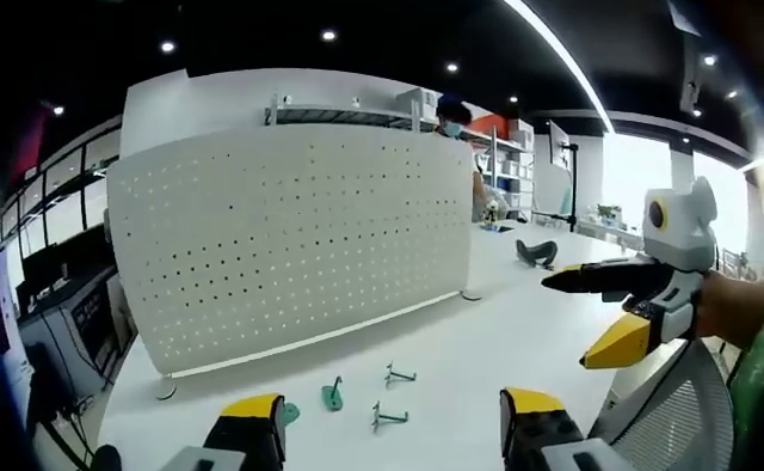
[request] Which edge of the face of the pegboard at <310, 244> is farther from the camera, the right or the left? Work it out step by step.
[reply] Normal (right, down, forward): (0.51, 0.16, -0.84)
Result: the right edge
